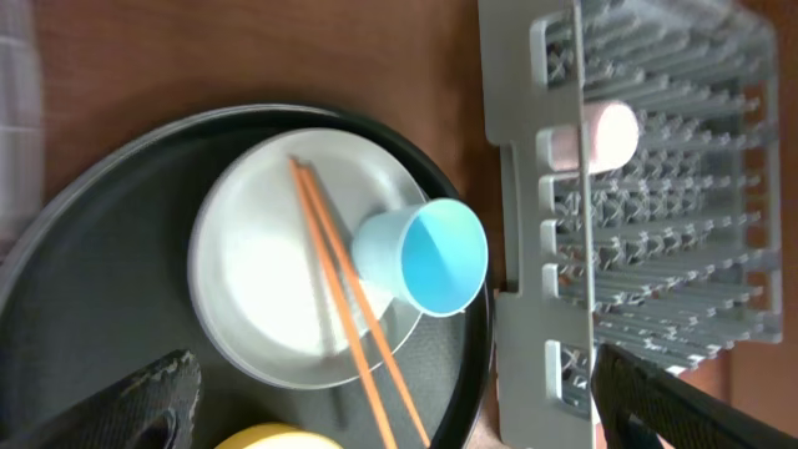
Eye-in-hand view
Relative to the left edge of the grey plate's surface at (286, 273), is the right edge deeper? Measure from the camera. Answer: yes
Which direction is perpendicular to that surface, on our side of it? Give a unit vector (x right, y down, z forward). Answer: (0.53, 0.01, -0.85)
